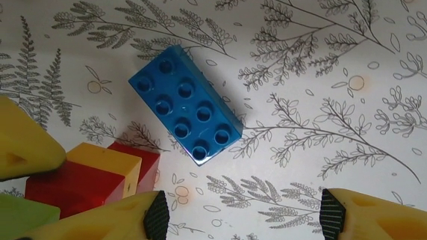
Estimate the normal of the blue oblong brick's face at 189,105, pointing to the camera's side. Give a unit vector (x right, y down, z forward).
(-0.12, 0.29, -0.95)
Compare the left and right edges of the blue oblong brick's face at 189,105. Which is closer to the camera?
The right edge.
